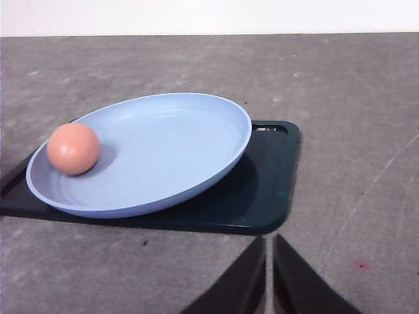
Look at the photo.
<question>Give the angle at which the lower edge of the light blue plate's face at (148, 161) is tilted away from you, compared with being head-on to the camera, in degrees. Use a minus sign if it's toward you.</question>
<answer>-55</answer>
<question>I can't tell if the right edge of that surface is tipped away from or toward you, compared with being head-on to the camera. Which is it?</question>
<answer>Toward</answer>
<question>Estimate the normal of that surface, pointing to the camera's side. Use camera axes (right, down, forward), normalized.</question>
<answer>x=-0.15, y=-0.80, z=-0.58</answer>
